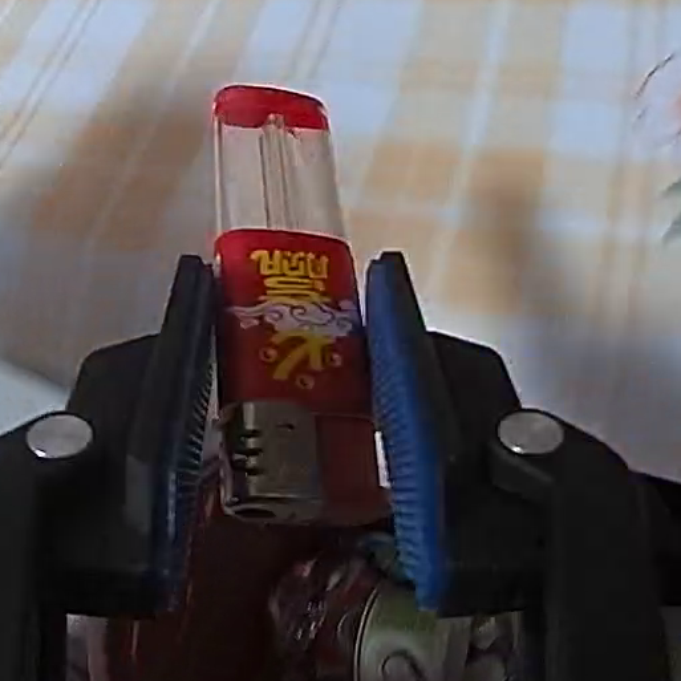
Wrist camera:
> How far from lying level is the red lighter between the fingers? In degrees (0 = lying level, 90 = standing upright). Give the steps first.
Ends: upper 267,81; lower 310,529
Axis, lower to upper (right, down, forward): [-0.12, -0.86, 0.50]
Up: [-0.27, -0.37, -0.89]
Result: 6°.
